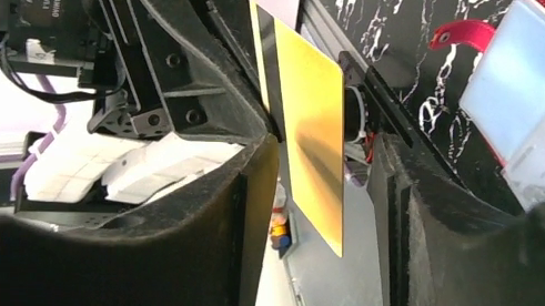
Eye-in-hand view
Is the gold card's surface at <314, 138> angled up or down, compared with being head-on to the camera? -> down
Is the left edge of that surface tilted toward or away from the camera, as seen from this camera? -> away
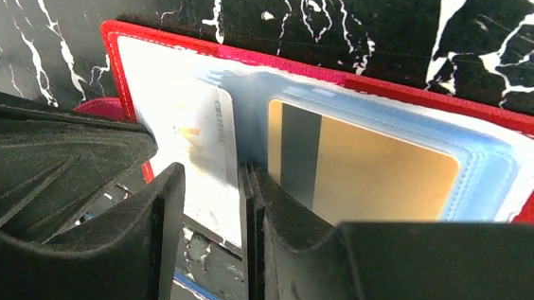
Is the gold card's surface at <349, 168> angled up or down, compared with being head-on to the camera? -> down
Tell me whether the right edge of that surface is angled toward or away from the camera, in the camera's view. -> toward
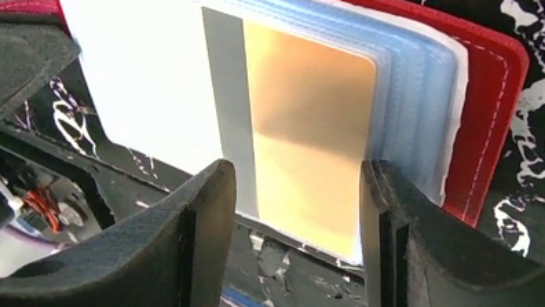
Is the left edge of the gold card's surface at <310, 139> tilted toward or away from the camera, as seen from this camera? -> away
